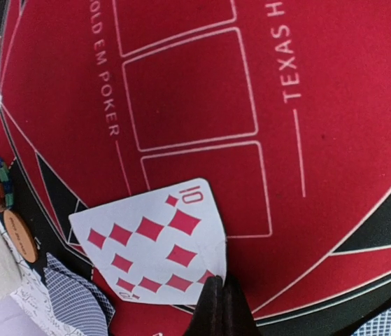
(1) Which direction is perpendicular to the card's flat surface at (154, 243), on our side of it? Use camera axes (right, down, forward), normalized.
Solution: [-0.35, 0.27, -0.89]
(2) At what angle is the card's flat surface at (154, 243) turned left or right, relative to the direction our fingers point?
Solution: 15° left
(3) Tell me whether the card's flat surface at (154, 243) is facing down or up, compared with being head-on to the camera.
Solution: down
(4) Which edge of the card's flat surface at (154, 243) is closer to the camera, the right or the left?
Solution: right
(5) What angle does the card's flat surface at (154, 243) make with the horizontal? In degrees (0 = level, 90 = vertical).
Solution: 1°
